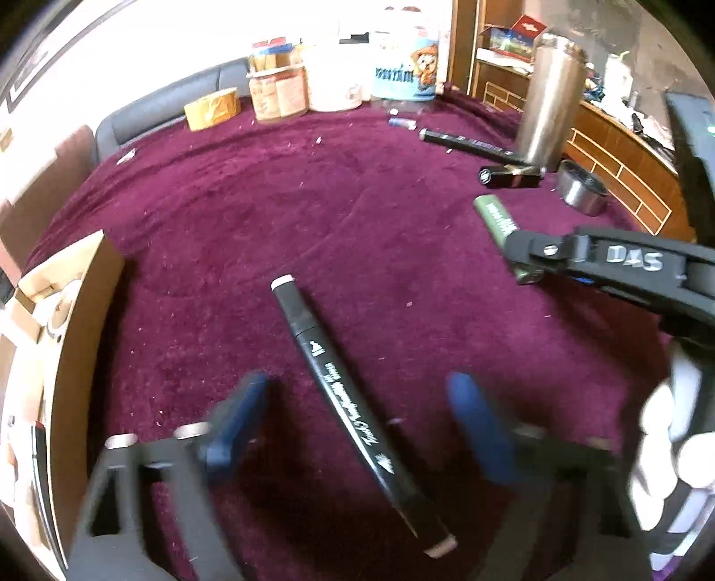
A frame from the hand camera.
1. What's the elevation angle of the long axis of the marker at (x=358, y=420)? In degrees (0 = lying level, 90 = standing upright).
4°.
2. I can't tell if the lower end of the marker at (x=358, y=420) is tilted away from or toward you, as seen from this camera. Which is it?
Toward me.
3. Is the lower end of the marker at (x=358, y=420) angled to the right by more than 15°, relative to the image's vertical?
Yes.
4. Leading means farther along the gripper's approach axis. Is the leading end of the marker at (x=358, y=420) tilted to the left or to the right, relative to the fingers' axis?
To the left.
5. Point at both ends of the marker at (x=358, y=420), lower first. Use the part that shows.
(x=449, y=553) and (x=280, y=276)
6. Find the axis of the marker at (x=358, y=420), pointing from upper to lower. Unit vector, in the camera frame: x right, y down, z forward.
x=0.49, y=0.65, z=-0.58
